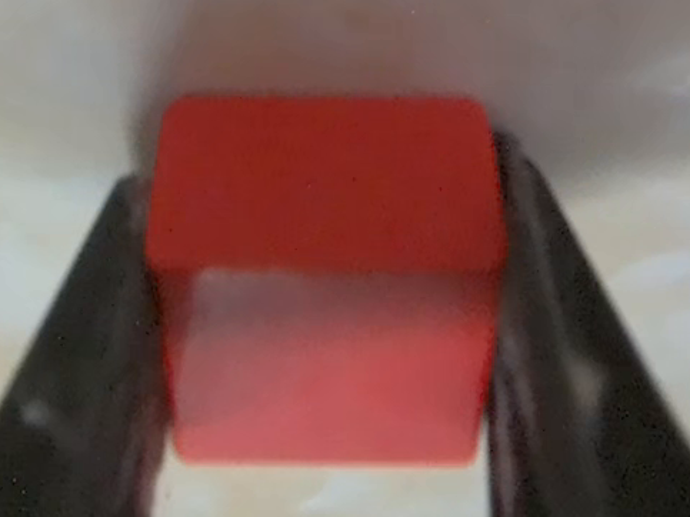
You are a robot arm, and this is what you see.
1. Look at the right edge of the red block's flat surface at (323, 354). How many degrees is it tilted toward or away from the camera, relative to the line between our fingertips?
0 deg
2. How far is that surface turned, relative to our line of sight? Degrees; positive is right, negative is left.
0
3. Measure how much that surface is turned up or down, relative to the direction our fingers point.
0 deg
